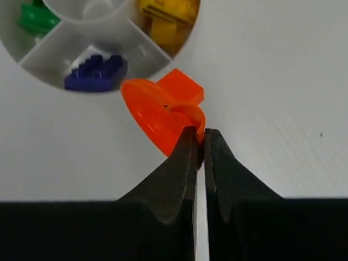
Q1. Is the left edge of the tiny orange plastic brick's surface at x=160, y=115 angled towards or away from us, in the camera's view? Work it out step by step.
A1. Normal (right, down, forward): [-0.56, 0.47, -0.68]
Result: Away.

